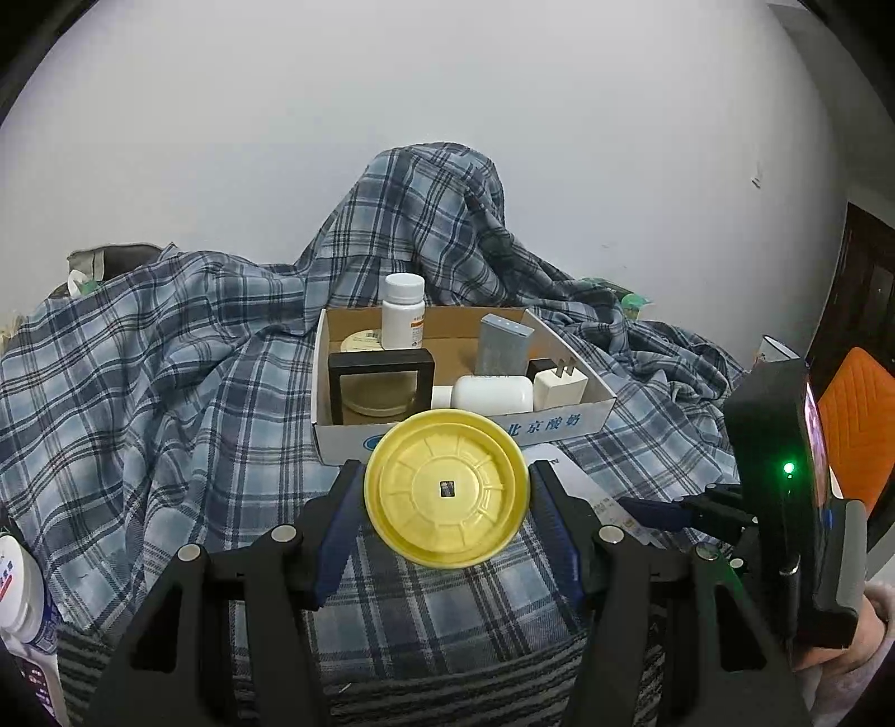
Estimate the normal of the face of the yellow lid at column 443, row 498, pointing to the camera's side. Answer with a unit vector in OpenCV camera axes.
[0.07, -0.55, -0.83]

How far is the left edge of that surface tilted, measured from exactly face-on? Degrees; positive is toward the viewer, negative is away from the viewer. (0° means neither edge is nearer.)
3

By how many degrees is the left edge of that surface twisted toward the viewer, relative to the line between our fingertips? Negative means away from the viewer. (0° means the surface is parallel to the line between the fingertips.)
3

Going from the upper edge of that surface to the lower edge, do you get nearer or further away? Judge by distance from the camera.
nearer

